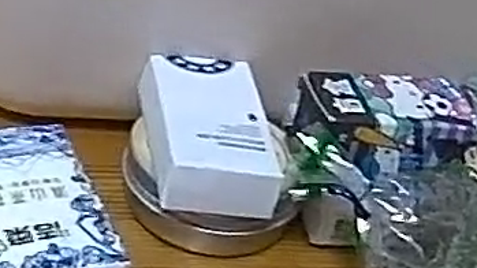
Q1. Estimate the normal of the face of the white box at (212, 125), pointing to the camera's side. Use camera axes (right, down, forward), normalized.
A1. [0.20, -0.82, -0.53]

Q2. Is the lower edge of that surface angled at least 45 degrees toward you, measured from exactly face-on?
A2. Yes

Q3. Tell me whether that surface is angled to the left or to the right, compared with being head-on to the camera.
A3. Right

